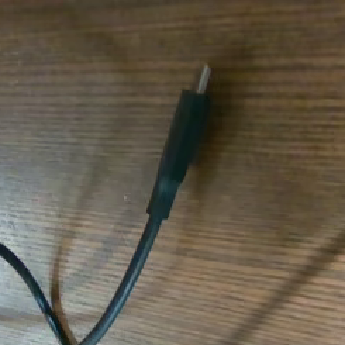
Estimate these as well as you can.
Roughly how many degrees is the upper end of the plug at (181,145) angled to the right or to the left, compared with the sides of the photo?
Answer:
19° to the right
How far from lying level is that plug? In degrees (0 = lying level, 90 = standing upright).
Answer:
11°
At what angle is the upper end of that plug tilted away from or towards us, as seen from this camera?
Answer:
4° towards us
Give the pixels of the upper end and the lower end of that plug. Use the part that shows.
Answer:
(208,65) and (156,220)
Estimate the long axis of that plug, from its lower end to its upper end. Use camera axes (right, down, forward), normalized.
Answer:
[0.32, -0.94, -0.13]
